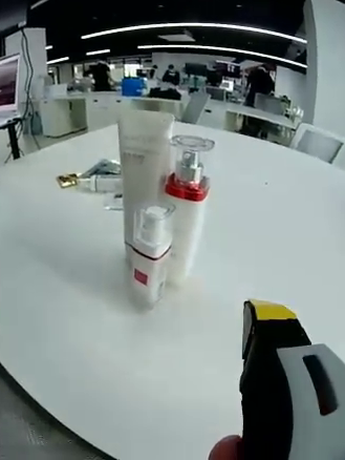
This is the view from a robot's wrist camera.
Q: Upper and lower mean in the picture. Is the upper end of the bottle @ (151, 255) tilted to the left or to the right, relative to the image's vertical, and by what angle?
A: to the right by 5°
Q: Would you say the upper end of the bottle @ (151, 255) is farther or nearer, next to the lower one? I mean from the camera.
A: nearer
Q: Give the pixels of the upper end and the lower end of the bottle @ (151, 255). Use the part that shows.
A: (155, 205) and (146, 305)
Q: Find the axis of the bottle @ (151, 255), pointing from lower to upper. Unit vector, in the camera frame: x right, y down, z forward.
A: x=0.10, y=-0.86, z=-0.51
